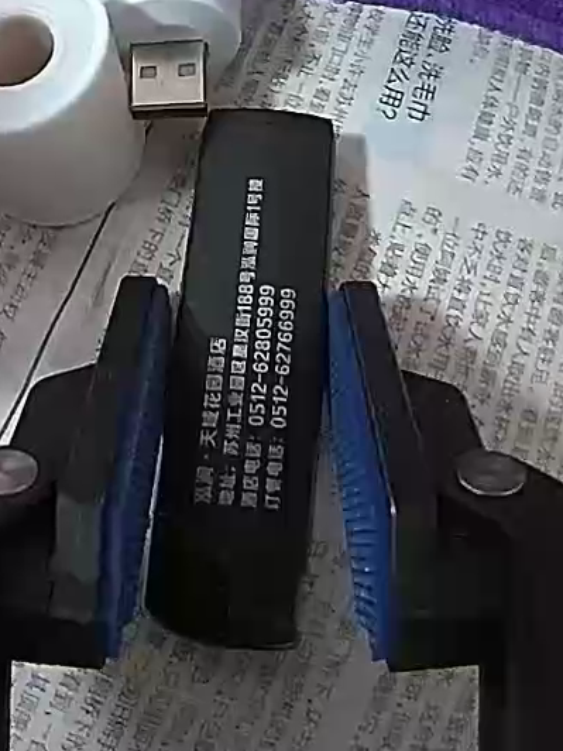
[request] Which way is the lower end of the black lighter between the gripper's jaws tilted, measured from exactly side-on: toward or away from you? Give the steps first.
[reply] Ends: lower [224, 649]; upper [266, 109]
Axis, upper to lower (right, down, forward): (-0.06, 0.98, -0.19)
Result: Toward me
